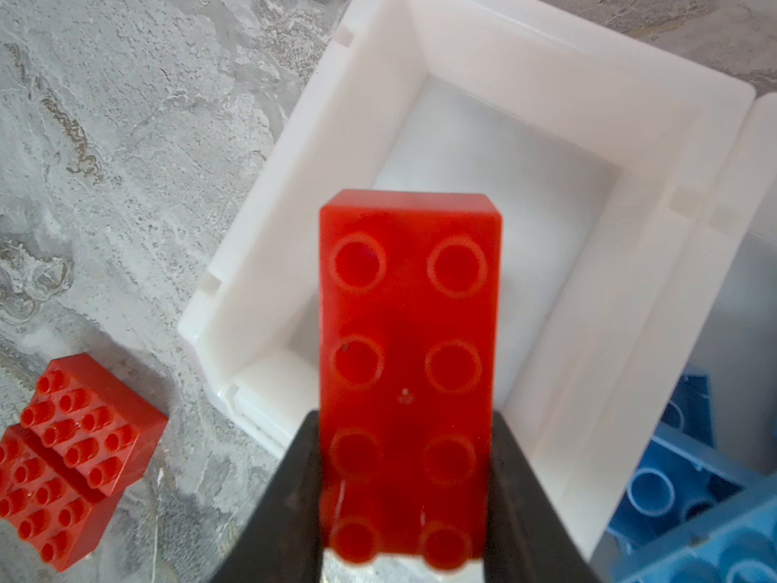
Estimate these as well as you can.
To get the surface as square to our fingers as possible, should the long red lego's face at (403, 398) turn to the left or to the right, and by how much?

Turn it to the right by 4°.

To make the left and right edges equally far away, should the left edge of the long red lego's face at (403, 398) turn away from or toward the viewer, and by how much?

Turn it toward the viewer by 3°.

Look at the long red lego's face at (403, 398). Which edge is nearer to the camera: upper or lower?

The upper edge.

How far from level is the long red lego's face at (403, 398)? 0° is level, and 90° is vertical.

17°.

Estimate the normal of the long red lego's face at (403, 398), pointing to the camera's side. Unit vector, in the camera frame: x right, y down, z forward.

(-0.08, 0.30, -0.95)

